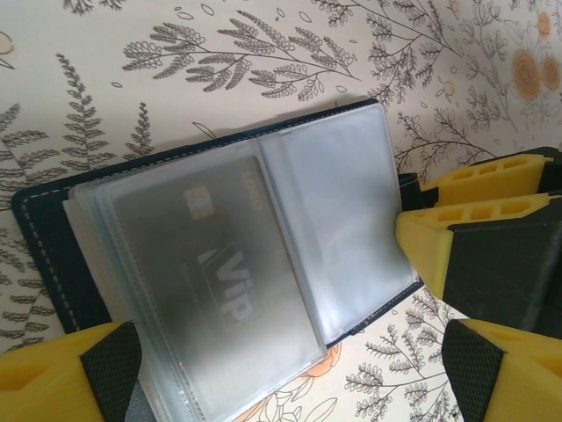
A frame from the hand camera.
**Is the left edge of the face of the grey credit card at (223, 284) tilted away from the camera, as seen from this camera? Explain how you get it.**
Normal (right, down, forward): (0.47, -0.02, -0.88)
Result: nope

